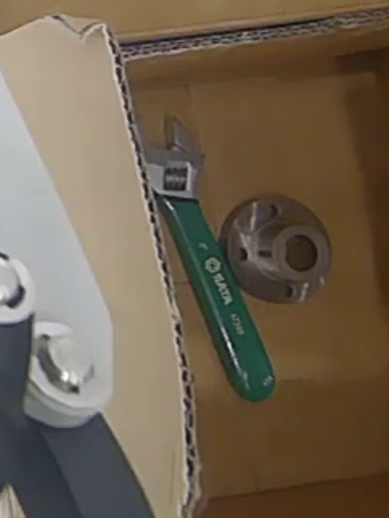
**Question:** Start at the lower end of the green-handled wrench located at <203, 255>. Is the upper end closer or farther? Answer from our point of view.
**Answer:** Closer.

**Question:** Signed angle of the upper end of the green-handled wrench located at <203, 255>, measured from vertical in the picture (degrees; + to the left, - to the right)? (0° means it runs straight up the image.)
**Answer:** 21

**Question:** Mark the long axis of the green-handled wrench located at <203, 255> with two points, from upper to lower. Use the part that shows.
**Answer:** <150, 124> and <258, 400>

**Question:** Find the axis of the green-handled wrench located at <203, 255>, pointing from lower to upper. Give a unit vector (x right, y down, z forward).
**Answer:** (-0.27, -0.94, -0.18)

